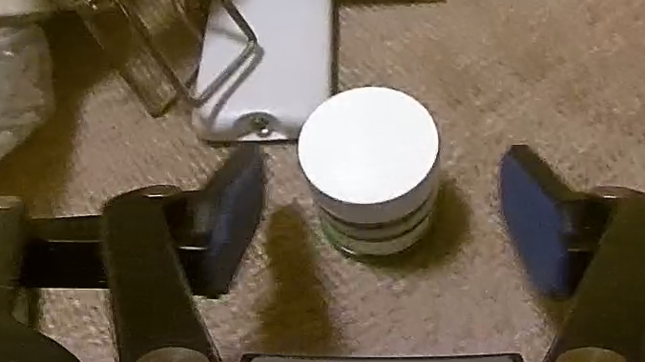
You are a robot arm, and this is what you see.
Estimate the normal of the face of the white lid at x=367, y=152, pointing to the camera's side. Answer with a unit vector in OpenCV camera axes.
[-0.16, -0.47, -0.87]
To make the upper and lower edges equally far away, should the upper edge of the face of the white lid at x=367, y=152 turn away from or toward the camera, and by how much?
Turn it 31 degrees toward the camera
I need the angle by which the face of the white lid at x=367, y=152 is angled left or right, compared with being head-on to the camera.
7 degrees left
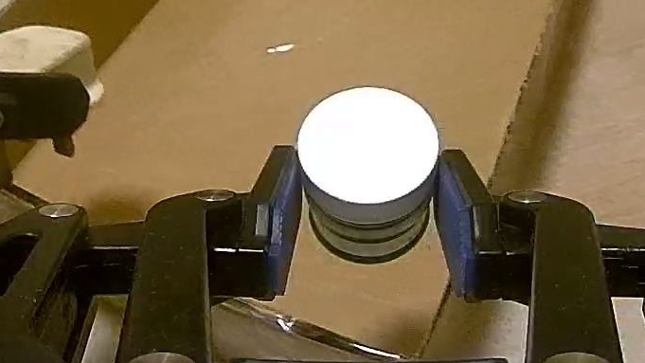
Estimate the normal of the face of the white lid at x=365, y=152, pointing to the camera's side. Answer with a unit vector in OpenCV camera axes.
[-0.06, -0.56, -0.83]
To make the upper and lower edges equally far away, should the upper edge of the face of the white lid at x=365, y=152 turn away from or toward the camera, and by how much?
Turn it 36 degrees toward the camera
